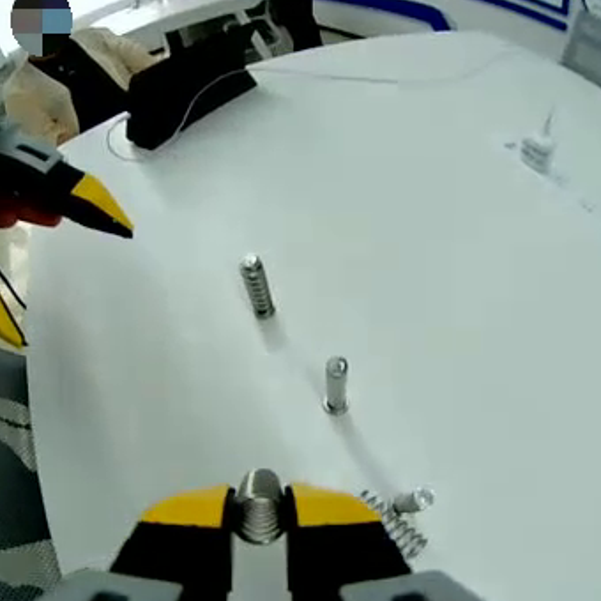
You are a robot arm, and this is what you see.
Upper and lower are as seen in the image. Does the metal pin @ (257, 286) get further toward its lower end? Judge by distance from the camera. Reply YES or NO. YES
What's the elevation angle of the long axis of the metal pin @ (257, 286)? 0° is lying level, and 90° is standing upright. 88 degrees
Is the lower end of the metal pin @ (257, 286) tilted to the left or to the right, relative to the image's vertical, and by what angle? To the right by 16 degrees
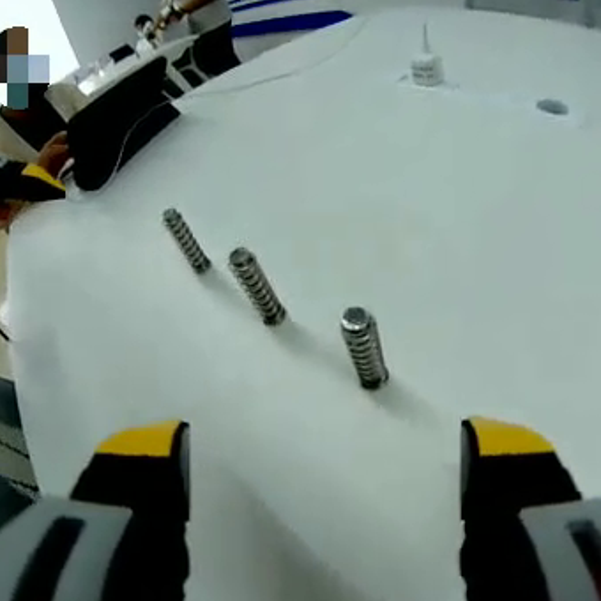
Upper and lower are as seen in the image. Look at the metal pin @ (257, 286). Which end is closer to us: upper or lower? The upper end
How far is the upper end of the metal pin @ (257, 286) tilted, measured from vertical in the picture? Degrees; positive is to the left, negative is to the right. 32
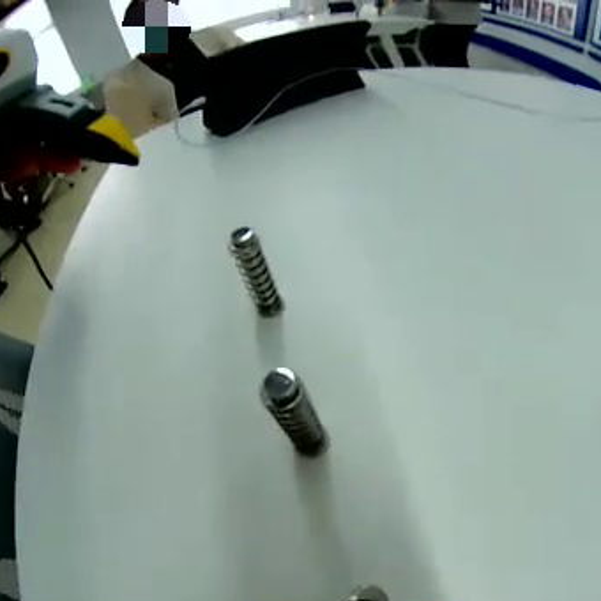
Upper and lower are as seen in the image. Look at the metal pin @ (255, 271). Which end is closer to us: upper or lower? The upper end
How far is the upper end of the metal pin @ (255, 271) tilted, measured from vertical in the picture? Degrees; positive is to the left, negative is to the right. 22
